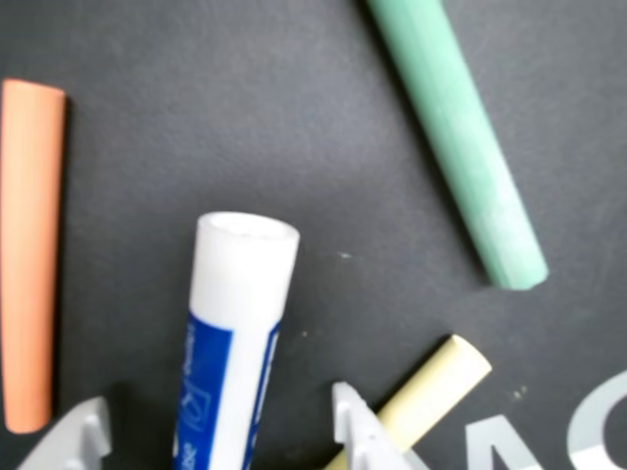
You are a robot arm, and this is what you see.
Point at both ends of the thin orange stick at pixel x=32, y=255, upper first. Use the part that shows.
x=41, y=84 and x=30, y=432
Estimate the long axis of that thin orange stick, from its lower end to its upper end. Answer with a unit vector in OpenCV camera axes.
(0.26, -0.93, -0.25)
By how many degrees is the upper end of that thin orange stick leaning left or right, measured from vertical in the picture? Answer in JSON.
{"direction": "right", "degrees": 2}
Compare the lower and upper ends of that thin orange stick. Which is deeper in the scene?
the lower end
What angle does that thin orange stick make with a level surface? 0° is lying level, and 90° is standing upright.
1°
